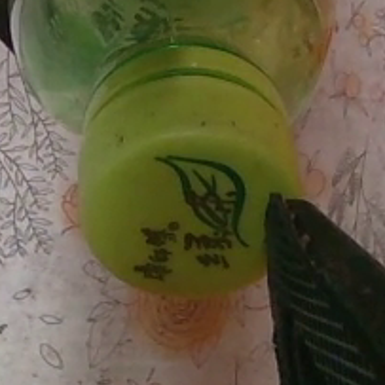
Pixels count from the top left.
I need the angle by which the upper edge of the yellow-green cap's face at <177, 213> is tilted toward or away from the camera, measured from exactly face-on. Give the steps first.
Normal (right, down, forward): x=0.05, y=0.66, z=-0.75
Result: Toward the camera by 43 deg
